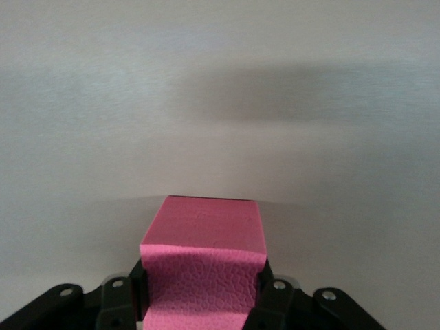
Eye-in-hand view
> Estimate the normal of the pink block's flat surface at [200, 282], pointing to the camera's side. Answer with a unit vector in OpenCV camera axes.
(-0.02, 0.27, -0.96)
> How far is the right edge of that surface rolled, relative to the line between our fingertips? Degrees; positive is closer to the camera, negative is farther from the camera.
1
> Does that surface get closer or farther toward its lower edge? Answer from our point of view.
Farther.
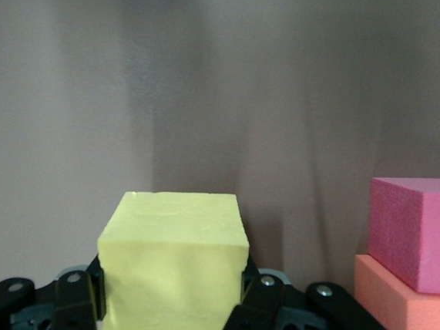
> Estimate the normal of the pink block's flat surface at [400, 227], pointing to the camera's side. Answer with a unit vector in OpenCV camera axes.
(-1.00, -0.03, -0.02)
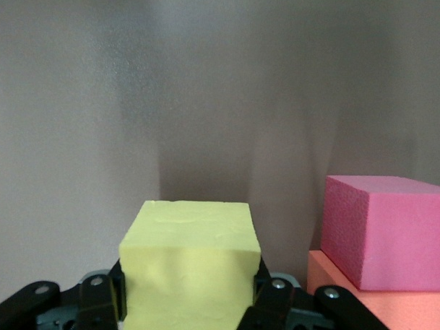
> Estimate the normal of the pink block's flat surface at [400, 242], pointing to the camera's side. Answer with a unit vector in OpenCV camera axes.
(0.05, 0.13, -0.99)
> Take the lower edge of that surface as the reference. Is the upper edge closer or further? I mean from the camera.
Closer.
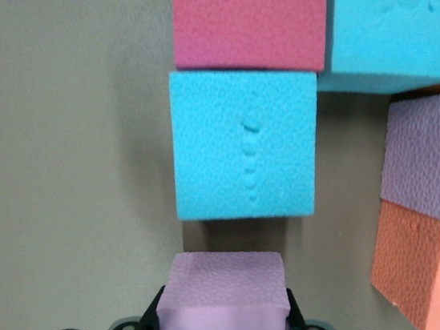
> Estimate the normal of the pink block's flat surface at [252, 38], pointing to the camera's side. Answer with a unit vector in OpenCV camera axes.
(0.02, 0.09, -1.00)
